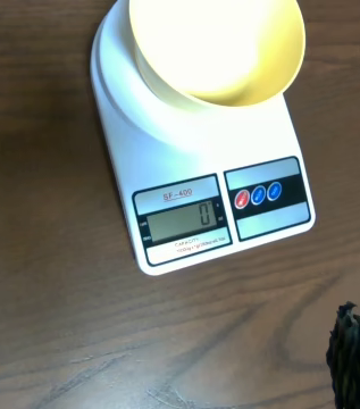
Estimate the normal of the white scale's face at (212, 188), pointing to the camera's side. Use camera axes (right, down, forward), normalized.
(0.30, -0.07, -0.95)
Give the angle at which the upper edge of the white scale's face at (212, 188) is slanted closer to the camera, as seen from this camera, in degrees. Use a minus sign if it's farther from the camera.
-7
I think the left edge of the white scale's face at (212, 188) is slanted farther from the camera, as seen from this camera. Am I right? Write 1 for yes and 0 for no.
0
